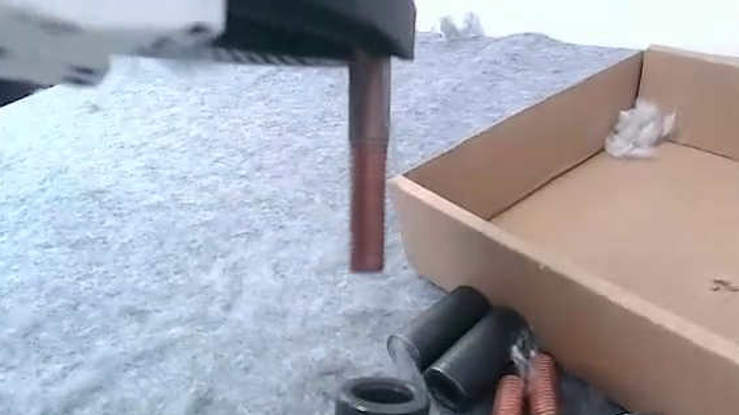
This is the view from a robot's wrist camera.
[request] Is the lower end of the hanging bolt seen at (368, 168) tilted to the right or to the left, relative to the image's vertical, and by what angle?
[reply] To the left by 1 deg.
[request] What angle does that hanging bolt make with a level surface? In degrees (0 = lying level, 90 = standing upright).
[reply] 59 deg.
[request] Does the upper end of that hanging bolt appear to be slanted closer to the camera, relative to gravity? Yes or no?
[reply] No.
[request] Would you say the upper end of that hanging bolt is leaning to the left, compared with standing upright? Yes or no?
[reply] No.
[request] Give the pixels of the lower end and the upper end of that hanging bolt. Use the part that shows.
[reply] (367, 273) and (370, 52)
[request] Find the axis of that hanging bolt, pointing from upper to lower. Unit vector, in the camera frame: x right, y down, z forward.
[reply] x=-0.02, y=1.00, z=0.02
